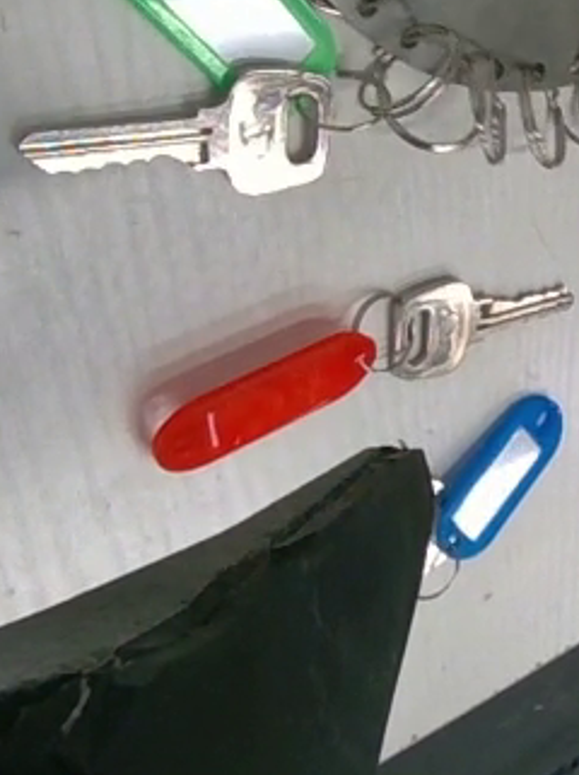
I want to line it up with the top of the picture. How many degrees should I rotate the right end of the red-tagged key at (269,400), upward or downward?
turn it down by 26 degrees

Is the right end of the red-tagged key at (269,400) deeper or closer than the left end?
deeper

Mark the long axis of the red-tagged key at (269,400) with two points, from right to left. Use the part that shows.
(376,347) and (153,456)

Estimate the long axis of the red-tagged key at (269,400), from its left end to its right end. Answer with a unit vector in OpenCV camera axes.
(0.86, -0.44, 0.25)

